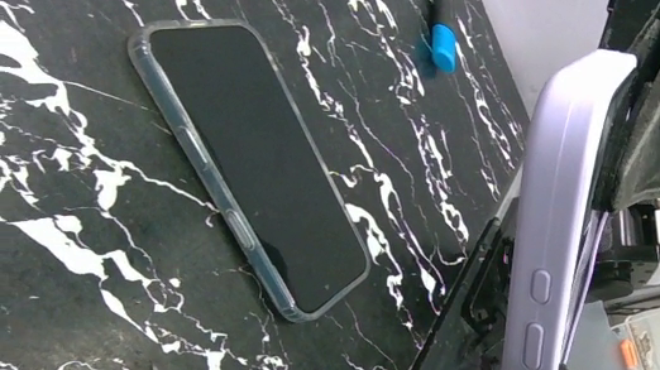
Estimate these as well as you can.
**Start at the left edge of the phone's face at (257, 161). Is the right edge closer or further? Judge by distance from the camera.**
Further.

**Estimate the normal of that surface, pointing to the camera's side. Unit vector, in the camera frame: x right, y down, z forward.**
[0.73, -0.28, -0.63]

